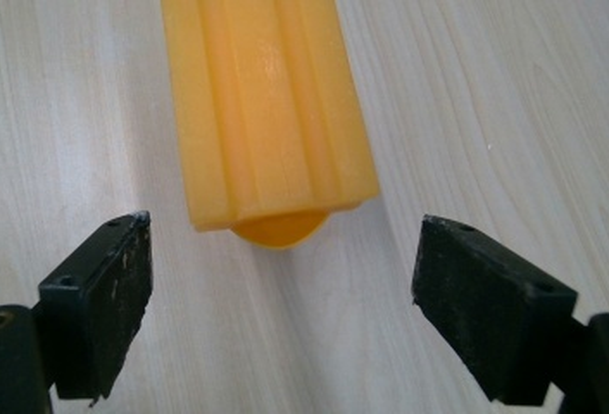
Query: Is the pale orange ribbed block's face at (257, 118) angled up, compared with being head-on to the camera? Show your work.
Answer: Normal (right, down, forward): x=0.18, y=-0.18, z=-0.97
Result: Yes.
